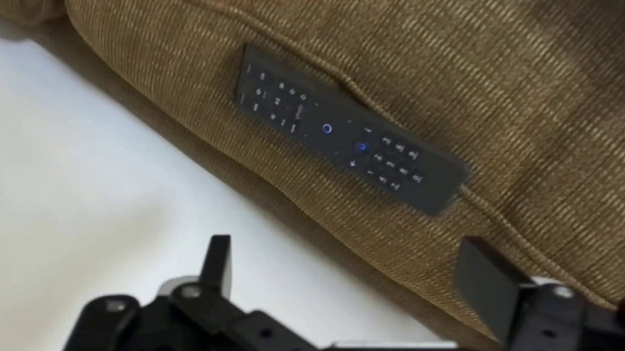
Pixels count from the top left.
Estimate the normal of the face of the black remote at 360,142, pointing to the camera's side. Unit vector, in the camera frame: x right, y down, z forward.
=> [-0.34, 0.49, -0.80]
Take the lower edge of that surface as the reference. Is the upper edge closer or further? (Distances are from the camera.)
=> closer
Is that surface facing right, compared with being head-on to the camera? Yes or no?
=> no
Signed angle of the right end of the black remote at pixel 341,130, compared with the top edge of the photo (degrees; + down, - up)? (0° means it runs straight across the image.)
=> 31
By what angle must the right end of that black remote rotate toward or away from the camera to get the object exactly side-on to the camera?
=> turn it 2 degrees away from the camera
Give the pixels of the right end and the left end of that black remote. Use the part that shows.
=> 453,198 and 234,65
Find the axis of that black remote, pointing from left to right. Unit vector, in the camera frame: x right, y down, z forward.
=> [0.85, 0.53, -0.03]
